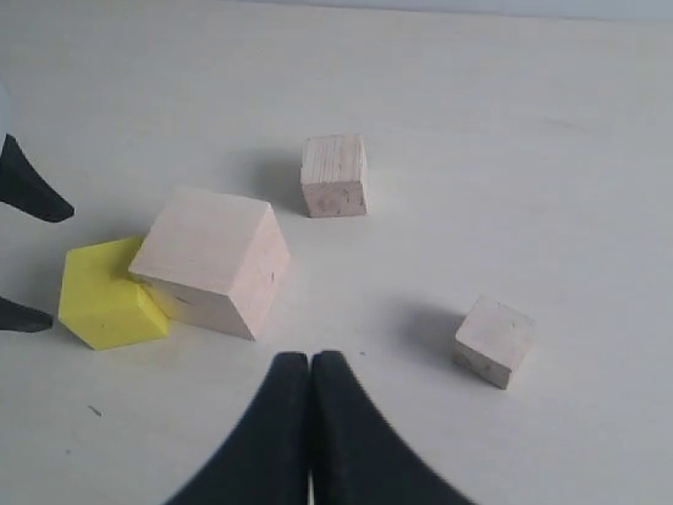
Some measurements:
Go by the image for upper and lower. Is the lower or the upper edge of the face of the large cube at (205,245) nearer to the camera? lower
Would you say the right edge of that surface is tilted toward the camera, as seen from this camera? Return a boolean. true
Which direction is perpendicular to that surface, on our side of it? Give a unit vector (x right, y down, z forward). (-0.14, -0.52, -0.84)
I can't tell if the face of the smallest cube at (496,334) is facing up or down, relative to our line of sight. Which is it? up
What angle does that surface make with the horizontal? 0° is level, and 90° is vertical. 0 degrees
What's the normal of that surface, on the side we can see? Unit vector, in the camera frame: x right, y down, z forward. (-0.13, -0.52, -0.84)
